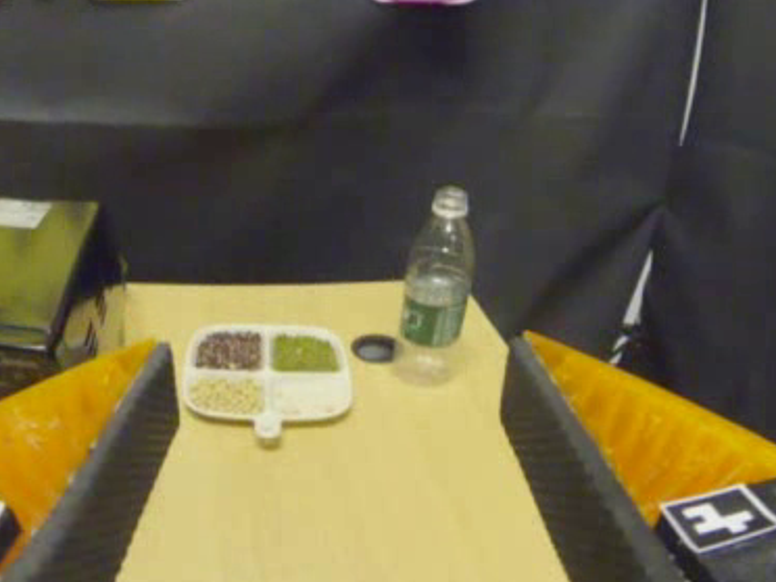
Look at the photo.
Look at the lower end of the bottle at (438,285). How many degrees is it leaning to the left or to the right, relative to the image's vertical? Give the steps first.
Ends: lower (420,383); upper (453,186)
Result: To the left by 10 degrees
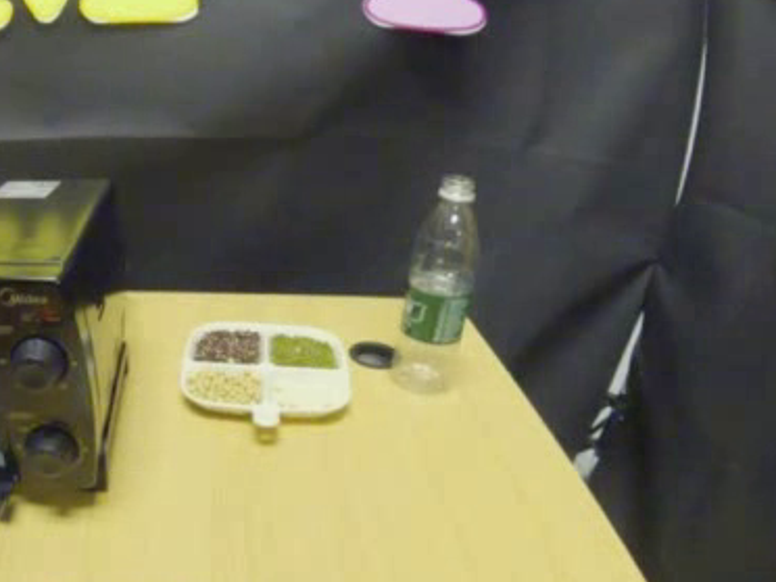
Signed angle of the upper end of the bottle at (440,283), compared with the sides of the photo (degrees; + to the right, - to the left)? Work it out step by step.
Ends: upper (456,174); lower (419,392)
Result: 10
